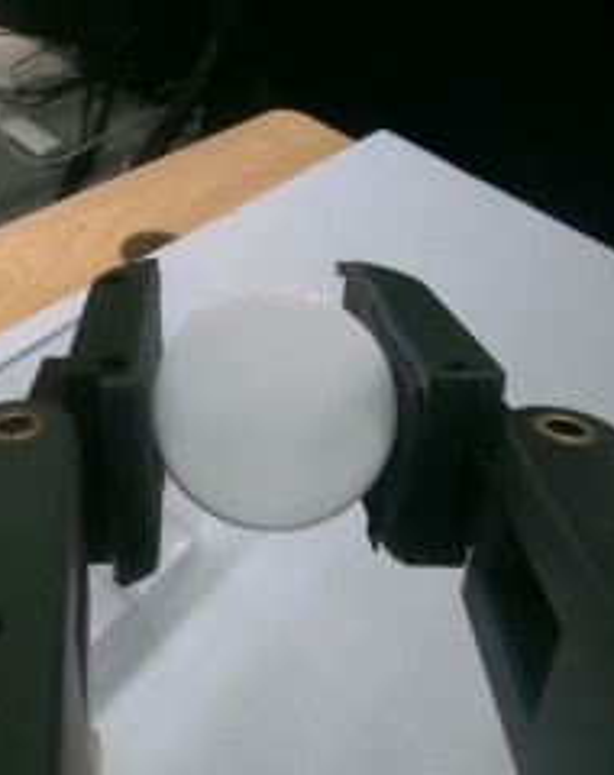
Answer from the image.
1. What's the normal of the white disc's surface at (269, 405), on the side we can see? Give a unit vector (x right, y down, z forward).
x=0.13, y=-0.09, z=-0.99
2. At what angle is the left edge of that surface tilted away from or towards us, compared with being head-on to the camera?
5° towards us
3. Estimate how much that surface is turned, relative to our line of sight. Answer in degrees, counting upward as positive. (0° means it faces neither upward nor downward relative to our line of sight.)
4
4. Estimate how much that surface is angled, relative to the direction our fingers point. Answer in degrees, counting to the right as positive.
-1
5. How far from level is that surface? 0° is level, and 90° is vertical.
38°
